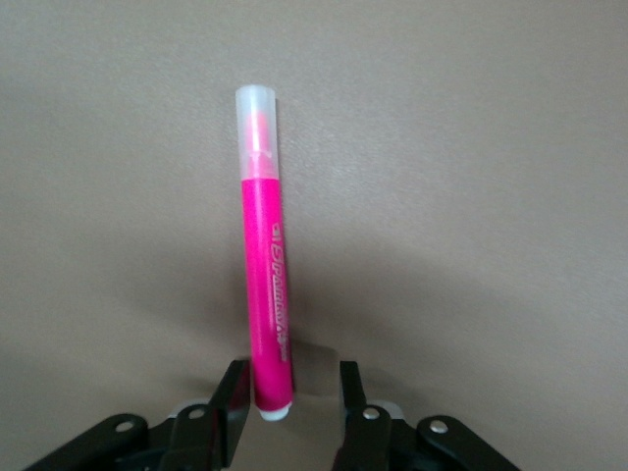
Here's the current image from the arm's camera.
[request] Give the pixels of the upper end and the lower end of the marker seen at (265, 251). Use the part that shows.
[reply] (253, 85) and (277, 420)
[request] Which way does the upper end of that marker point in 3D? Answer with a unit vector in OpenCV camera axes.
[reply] [-0.06, -0.99, -0.09]
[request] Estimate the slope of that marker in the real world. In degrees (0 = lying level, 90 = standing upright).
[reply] 1°
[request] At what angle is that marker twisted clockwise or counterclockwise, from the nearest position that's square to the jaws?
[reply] counterclockwise by 2°
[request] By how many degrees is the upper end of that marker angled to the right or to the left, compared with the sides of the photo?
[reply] to the left by 4°
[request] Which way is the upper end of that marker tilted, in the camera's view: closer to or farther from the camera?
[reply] closer to the camera
